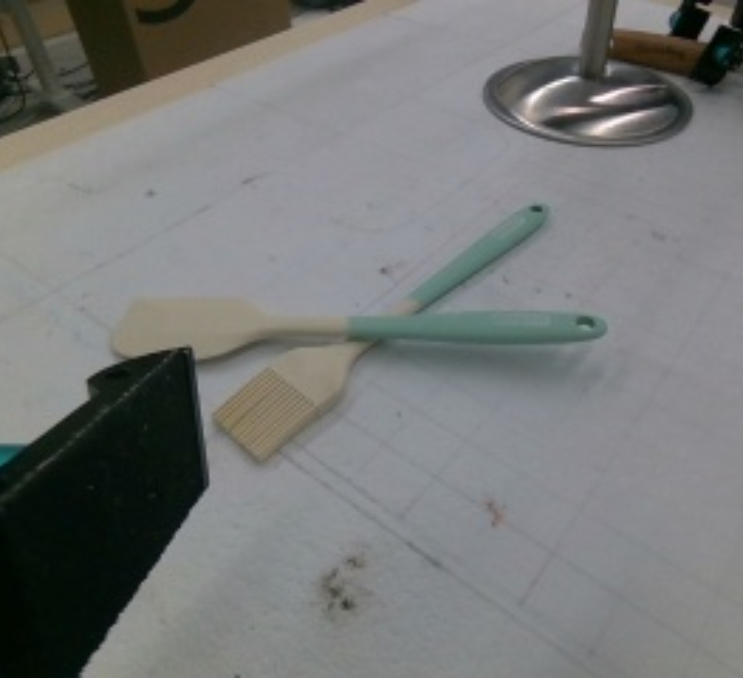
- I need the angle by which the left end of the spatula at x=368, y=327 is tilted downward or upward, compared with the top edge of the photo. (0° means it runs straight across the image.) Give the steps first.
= Ends: left x=111, y=324; right x=605, y=329
Result: 1 degree upward
